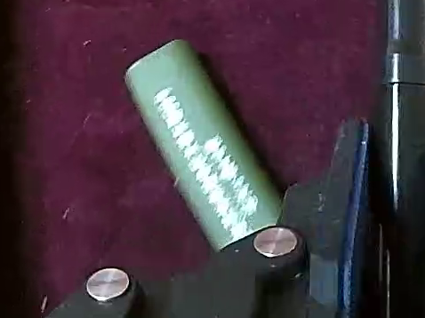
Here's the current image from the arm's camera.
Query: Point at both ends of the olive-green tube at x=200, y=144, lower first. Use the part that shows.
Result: x=250, y=236 and x=156, y=48
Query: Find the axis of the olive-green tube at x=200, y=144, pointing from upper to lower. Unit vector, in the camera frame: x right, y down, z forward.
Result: x=0.43, y=0.85, z=-0.29
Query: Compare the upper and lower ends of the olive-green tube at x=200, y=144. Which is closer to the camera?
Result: lower
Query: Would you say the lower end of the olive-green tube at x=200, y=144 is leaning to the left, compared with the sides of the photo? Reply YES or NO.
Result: NO
